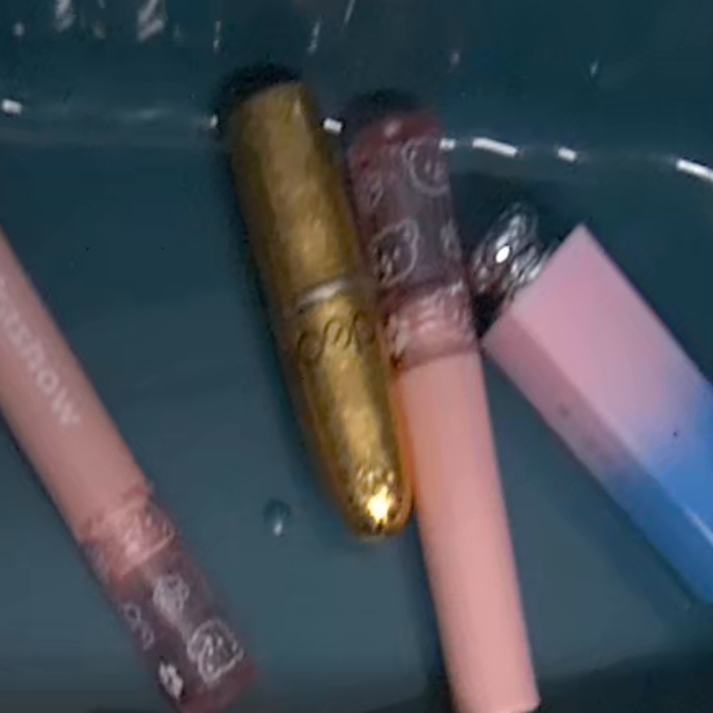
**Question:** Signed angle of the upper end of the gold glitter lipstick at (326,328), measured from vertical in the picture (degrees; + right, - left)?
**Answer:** -15

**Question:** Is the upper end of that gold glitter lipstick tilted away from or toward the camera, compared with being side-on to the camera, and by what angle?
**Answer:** away by 17°

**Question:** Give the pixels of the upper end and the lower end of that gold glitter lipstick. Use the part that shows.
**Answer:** (261,83) and (381,540)

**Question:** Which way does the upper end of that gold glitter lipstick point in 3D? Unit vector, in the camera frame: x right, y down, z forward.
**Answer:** x=-0.30, y=-0.92, z=0.26

